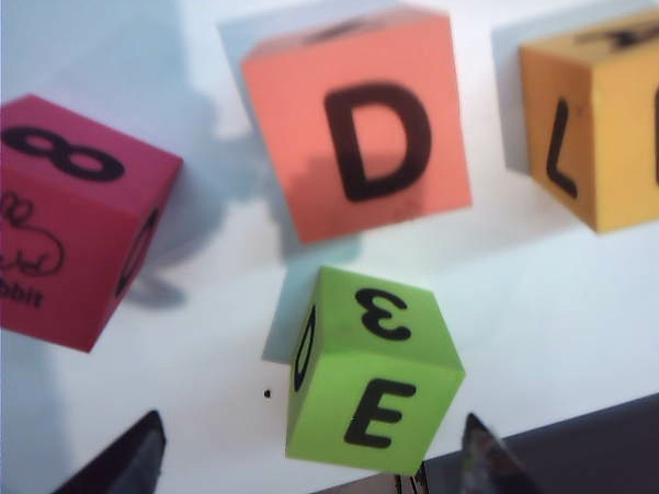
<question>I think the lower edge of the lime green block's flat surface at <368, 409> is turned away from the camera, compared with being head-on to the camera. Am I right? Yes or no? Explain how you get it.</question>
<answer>Normal (right, down, forward): x=0.03, y=0.47, z=-0.88
Result: yes</answer>
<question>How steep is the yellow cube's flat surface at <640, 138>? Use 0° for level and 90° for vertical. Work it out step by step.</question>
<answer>Normal (right, down, forward): x=0.03, y=0.48, z=-0.88
Up: x=0.03, y=0.47, z=-0.88
Result: 0 deg</answer>
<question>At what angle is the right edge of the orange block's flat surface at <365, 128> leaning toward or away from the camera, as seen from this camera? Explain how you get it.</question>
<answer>Normal (right, down, forward): x=0.03, y=0.47, z=-0.88
Result: 6 deg away</answer>
